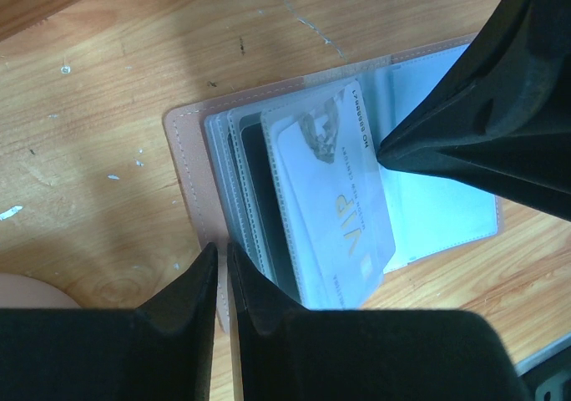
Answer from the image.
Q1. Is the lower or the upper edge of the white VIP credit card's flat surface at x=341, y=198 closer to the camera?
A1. Upper.

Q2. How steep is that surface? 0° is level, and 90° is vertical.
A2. 10°.

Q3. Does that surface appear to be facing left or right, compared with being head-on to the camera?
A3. Right.

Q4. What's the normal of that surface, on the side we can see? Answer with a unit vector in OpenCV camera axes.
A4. [0.57, 0.13, -0.81]

